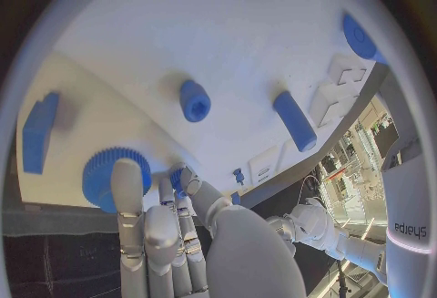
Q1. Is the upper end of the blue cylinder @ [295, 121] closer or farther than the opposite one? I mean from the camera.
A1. farther

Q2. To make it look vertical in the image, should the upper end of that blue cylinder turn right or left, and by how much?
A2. turn it right by 31 deg

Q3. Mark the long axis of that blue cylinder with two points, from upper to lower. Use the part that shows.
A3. [278, 95] and [310, 148]

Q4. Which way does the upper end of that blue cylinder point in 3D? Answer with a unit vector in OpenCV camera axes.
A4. (-0.39, -0.77, 0.50)

